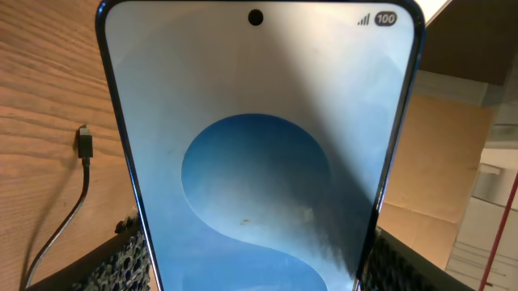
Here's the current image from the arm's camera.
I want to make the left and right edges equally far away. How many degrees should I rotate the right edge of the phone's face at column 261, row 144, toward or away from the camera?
Turn it 2 deg away from the camera

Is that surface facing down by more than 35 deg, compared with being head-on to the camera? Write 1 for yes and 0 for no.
0

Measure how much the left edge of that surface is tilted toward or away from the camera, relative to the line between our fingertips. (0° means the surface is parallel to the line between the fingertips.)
2 deg away from the camera

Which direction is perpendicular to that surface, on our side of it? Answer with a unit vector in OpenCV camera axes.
[-0.04, 0.38, -0.92]

